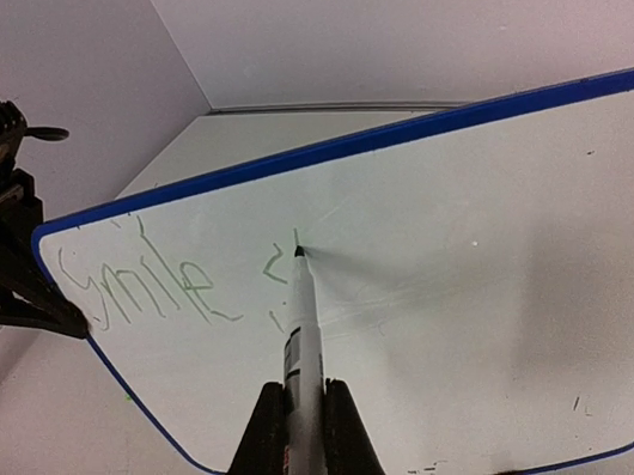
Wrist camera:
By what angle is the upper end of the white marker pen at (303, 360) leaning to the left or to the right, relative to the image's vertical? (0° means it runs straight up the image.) 0 degrees.
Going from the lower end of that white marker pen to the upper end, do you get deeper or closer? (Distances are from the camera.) Deeper.
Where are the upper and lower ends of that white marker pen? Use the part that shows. (303, 245) and (304, 474)
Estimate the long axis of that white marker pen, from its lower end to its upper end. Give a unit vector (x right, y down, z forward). x=-0.03, y=-0.44, z=0.90
